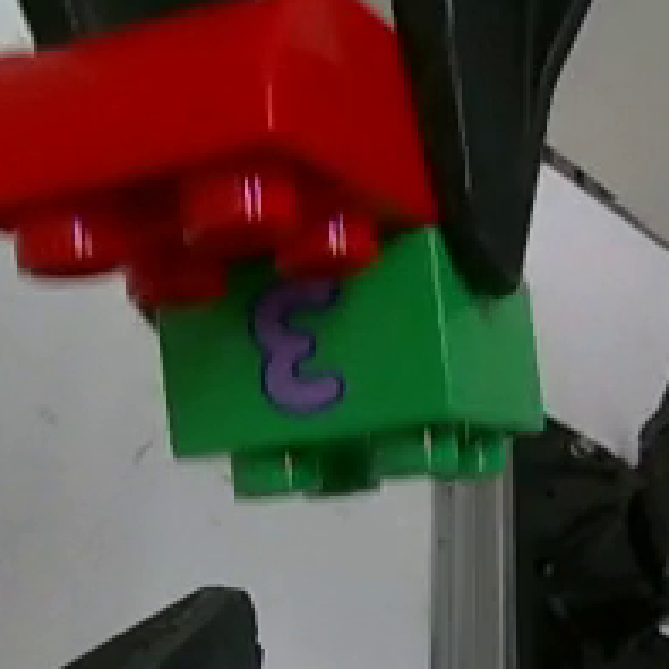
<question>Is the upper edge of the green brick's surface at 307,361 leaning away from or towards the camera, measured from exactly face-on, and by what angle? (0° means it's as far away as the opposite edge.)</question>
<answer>1 degree away from the camera</answer>
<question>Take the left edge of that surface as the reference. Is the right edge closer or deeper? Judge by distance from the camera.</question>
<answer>closer</answer>
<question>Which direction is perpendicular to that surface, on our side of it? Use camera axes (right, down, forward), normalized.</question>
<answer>(-0.40, -0.03, -0.91)</answer>
